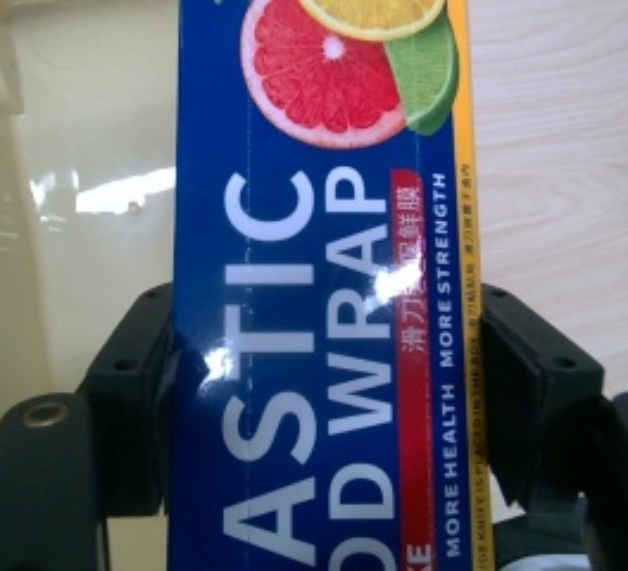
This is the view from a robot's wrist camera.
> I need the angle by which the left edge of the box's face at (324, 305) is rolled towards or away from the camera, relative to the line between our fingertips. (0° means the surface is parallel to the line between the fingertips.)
Towards the camera by 1 degree.
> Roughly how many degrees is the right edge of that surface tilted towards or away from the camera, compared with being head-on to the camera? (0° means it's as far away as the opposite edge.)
Away from the camera by 7 degrees.
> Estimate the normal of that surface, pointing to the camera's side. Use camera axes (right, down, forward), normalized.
x=0.10, y=-0.13, z=-0.99
